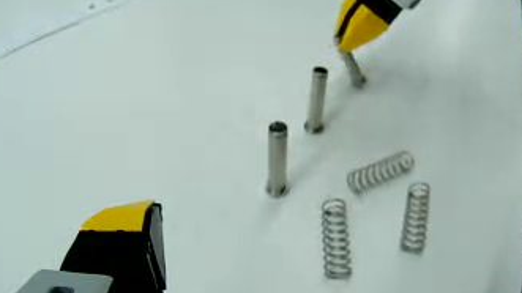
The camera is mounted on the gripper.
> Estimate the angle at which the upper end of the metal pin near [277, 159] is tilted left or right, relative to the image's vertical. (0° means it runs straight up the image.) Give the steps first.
Ends: upper [278, 121]; lower [277, 196]
Result: right by 1 degree
